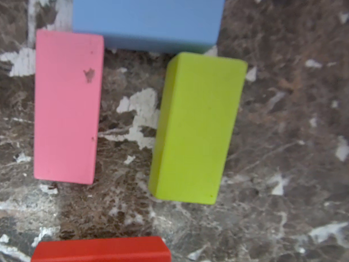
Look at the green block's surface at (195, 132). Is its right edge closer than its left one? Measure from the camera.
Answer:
no
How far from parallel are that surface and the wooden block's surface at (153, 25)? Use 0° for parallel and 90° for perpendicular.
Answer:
1 deg
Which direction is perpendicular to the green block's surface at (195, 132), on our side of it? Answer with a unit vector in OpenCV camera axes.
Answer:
(0.35, 0.03, -0.94)
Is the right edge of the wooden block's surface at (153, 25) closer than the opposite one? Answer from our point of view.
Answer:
no
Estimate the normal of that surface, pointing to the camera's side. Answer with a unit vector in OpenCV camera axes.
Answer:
(0.34, 0.04, -0.94)
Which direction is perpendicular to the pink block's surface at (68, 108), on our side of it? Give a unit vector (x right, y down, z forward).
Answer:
(0.33, 0.03, -0.94)
